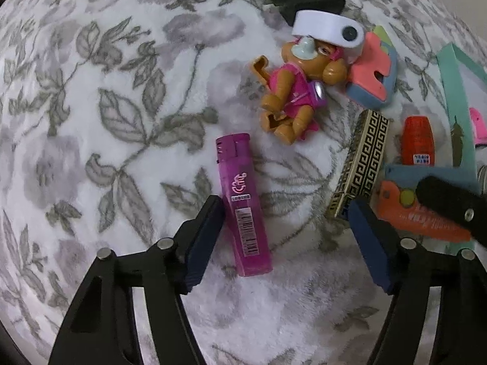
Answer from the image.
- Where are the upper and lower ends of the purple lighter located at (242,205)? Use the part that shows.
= (231,134) and (257,275)
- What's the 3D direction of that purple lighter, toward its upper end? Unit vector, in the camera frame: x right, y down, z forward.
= [-0.16, -0.98, 0.09]
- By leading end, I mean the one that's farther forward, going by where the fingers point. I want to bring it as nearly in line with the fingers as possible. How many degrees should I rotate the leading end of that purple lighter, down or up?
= turn it 61° down
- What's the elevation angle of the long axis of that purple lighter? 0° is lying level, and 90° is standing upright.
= 1°
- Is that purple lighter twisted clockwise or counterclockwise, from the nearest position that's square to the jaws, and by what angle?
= 13° counterclockwise
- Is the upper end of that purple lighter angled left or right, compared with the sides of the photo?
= left
